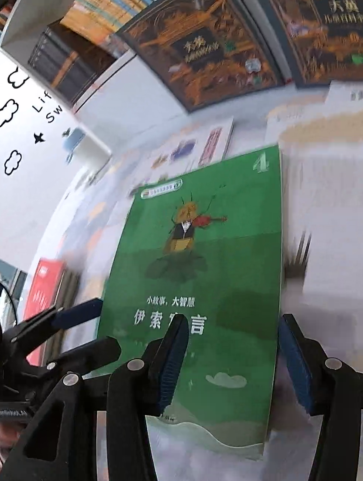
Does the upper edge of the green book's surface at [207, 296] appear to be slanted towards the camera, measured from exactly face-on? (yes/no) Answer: No
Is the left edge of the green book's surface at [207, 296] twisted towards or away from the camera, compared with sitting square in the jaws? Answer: Away
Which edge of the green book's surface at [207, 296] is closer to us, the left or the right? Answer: Right
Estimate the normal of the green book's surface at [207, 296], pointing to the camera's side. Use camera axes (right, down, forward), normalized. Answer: (-0.60, -0.44, -0.67)
